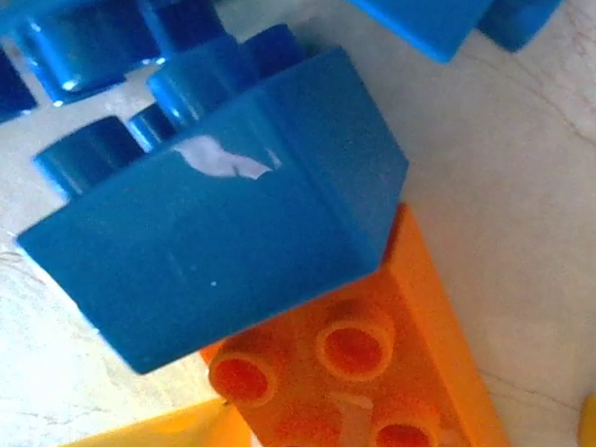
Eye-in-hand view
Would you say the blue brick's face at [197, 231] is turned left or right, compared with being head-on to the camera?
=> Left
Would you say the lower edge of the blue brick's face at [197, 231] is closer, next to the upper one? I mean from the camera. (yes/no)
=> No
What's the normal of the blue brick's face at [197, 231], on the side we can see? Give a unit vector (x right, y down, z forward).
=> [-0.25, 0.41, -0.88]
